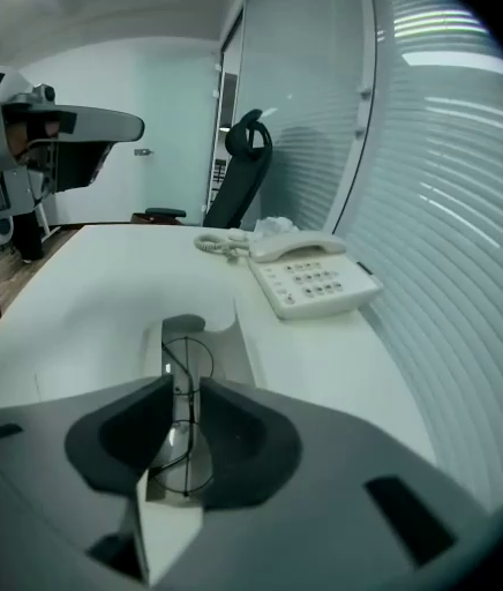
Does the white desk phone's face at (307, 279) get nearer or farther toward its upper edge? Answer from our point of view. farther
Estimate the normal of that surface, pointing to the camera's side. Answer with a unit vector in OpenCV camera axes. [0.05, -0.68, -0.73]
